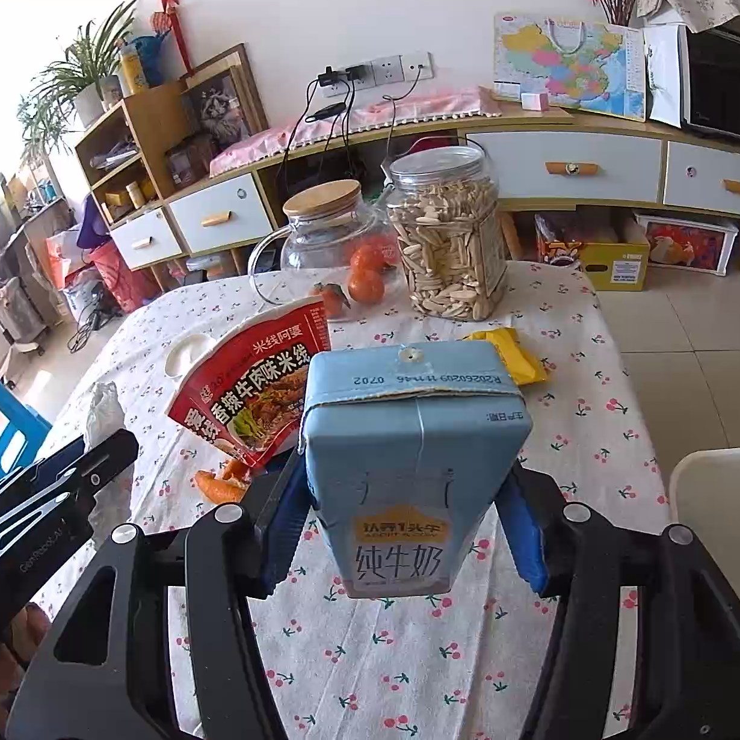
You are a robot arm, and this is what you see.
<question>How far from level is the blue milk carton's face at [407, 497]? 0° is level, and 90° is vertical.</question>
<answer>80 deg</answer>
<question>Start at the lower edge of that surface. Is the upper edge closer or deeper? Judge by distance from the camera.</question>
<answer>closer</answer>
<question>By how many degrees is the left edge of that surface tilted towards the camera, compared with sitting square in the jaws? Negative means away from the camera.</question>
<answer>3</answer>
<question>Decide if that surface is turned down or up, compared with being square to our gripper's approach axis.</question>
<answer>down</answer>
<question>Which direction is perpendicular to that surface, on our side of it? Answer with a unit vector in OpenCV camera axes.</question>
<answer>[-0.02, 0.57, -0.82]</answer>
